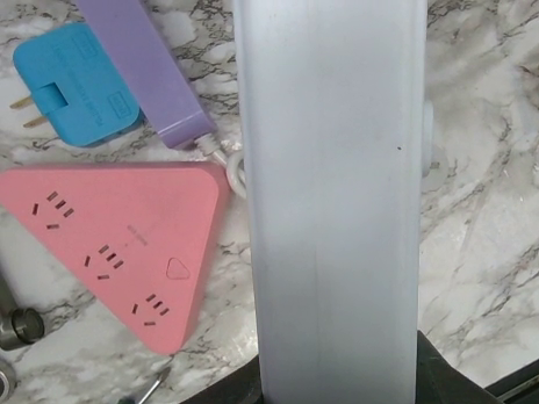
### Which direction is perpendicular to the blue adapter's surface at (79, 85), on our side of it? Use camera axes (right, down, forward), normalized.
x=-0.05, y=0.08, z=-1.00

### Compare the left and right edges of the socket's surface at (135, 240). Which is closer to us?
Right.

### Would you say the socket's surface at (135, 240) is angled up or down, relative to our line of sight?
Down.

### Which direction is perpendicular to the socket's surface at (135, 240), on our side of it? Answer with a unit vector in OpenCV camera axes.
x=-0.15, y=0.18, z=-0.97

